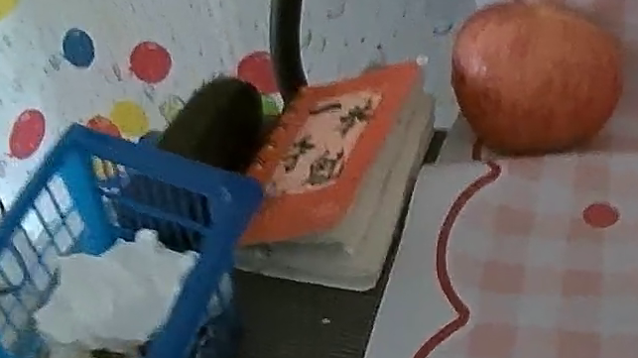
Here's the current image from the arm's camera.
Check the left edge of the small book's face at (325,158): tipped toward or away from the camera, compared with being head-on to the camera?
Away from the camera
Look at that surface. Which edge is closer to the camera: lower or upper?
The lower edge
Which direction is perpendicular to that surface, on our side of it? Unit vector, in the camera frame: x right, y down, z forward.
[-0.48, -0.72, -0.49]
